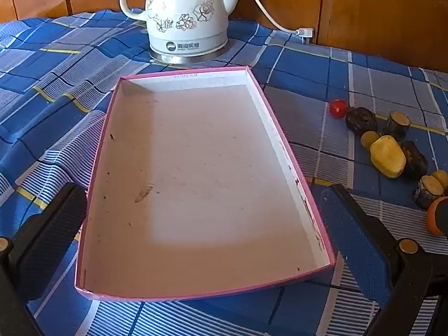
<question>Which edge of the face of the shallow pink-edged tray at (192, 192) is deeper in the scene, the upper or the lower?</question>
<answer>Upper.</answer>
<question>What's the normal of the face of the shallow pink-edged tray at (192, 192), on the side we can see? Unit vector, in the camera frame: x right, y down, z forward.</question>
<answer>(0.02, -0.66, -0.75)</answer>
